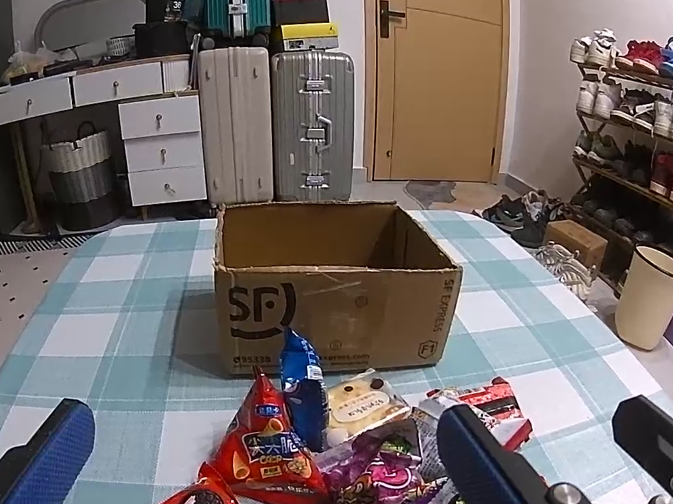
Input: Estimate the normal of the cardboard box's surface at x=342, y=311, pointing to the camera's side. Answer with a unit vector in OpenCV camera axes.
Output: (0.16, 0.43, -0.89)
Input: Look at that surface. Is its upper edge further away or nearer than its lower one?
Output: nearer
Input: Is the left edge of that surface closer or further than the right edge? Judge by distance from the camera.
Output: closer
